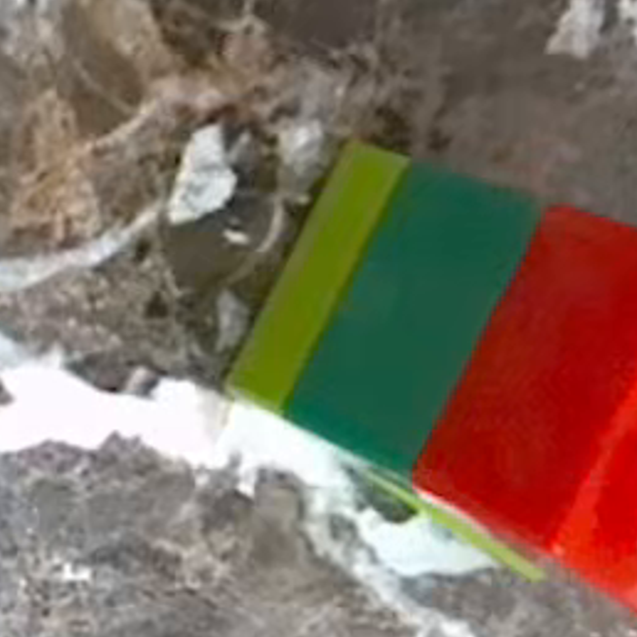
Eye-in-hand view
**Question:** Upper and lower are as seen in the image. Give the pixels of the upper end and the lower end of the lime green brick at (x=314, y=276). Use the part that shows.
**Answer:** (x=377, y=147) and (x=252, y=402)

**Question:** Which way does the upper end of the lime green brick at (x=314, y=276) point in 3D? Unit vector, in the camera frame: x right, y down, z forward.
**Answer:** x=0.45, y=-0.89, z=0.06

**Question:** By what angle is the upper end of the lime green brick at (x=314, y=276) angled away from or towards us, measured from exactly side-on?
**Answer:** Away from us by 4 degrees

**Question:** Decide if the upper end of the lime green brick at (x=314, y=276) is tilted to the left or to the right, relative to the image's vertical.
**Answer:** To the right

